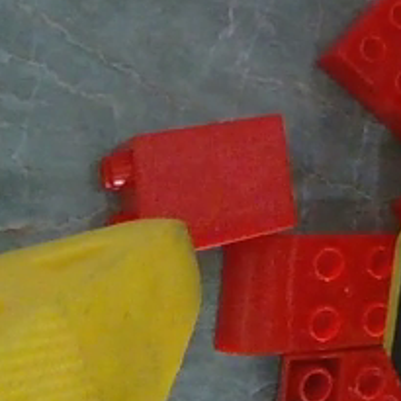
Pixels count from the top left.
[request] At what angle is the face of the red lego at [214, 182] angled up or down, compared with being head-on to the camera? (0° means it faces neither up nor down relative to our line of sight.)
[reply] Up by 1 degree
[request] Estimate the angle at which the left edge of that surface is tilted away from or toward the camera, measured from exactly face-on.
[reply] Toward by 13 degrees
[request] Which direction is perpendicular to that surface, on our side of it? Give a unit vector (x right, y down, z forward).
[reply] x=0.20, y=0.00, z=-0.98
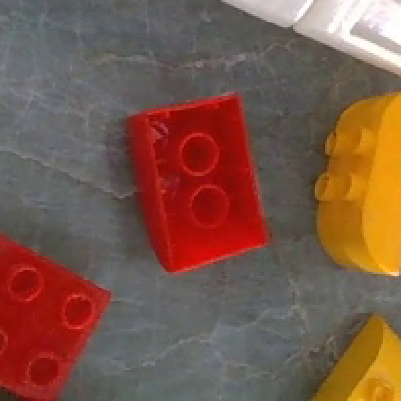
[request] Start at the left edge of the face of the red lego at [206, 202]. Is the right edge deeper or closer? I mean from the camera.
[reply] Deeper
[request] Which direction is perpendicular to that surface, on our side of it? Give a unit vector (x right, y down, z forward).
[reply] x=0.31, y=-0.02, z=-0.95
